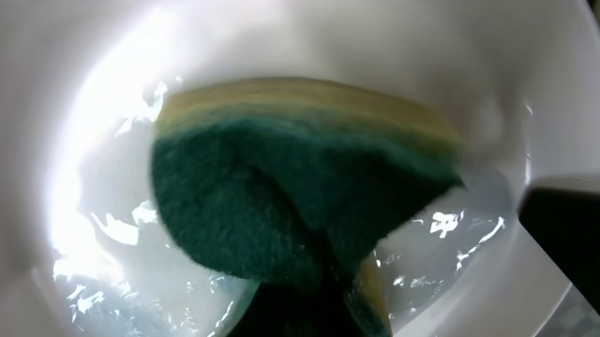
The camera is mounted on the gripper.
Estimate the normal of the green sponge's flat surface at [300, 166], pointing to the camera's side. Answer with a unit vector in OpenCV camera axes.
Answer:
(0.15, 0.18, -0.97)
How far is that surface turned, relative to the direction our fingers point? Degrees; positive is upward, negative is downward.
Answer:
16
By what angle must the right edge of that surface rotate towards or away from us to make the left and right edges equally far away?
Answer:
turn it 9 degrees towards us
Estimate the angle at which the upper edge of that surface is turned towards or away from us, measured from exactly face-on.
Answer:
10 degrees towards
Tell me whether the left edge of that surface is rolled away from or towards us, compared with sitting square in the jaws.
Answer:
towards
